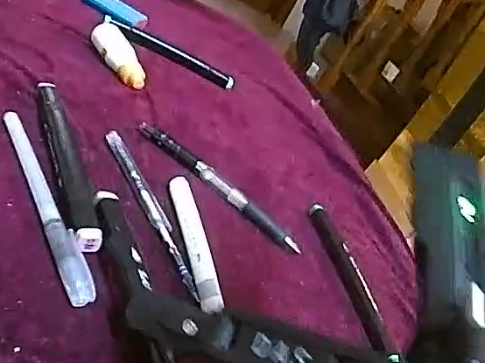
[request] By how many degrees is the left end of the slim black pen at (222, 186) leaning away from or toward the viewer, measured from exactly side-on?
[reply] 0 degrees
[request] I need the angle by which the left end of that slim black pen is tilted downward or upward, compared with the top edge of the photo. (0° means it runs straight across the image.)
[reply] 40 degrees up
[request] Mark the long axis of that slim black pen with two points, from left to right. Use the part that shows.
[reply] (141, 124) and (298, 254)
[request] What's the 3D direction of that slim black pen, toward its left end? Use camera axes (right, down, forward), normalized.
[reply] (-0.79, -0.62, -0.03)
